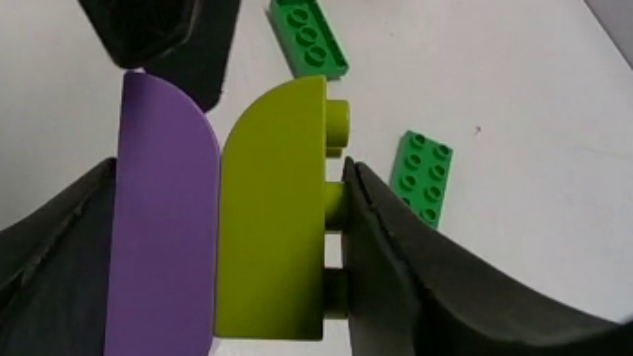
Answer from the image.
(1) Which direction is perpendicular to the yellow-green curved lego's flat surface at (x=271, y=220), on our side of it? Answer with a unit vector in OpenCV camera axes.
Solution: [0.06, -0.11, -0.99]
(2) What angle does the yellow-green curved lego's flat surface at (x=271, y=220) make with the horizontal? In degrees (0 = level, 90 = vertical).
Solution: 28 degrees
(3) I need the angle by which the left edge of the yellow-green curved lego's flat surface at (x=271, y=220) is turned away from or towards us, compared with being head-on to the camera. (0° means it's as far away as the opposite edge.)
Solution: 0 degrees
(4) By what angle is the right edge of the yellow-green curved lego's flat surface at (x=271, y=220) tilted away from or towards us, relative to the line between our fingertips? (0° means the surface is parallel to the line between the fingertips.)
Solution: 0 degrees
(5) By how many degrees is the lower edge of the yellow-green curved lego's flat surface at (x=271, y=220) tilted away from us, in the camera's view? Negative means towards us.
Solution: -3
